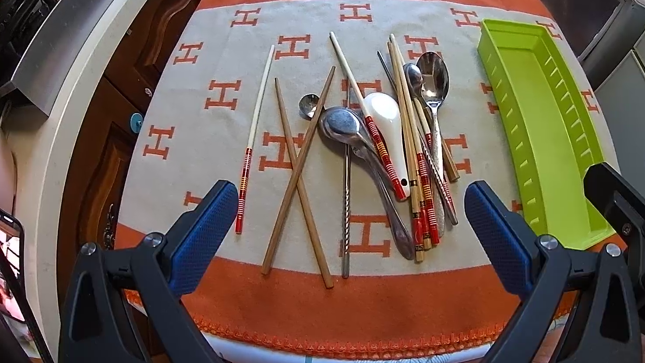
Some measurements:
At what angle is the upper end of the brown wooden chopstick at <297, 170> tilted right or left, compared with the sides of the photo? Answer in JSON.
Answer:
{"direction": "right", "degrees": 19}
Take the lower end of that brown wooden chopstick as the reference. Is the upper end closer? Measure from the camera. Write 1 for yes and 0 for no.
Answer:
0
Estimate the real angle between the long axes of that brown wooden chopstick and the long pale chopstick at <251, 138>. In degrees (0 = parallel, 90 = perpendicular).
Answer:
14°.
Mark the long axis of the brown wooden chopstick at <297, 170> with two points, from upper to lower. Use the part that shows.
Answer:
<335, 66> and <263, 274>
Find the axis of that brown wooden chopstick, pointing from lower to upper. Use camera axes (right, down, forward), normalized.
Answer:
[0.29, -0.94, 0.20]
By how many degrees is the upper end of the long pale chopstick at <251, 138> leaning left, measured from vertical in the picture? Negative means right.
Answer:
-11
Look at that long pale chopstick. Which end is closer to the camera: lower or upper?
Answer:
The lower end.
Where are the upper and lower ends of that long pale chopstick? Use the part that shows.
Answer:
<273, 44> and <237, 234>
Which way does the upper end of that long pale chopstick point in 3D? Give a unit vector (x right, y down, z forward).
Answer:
[0.06, -0.96, 0.26]
